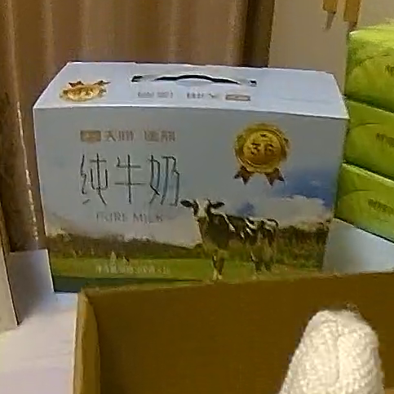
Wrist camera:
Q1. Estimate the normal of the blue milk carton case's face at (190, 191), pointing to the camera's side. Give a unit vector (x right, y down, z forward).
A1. [-0.05, 0.46, -0.88]

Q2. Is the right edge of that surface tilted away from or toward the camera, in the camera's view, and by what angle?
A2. toward the camera by 4°

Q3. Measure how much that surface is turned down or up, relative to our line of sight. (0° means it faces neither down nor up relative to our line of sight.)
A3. down by 27°

